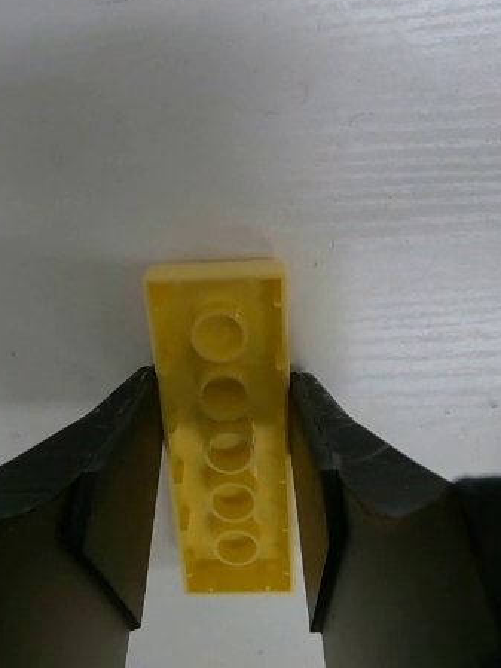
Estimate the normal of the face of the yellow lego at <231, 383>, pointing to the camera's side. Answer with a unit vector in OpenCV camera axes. (0.01, 0.42, -0.91)
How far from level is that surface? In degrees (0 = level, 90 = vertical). 1°
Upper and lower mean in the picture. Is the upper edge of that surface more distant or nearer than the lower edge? Nearer
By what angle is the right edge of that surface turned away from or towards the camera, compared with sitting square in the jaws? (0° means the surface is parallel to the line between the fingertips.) 0°
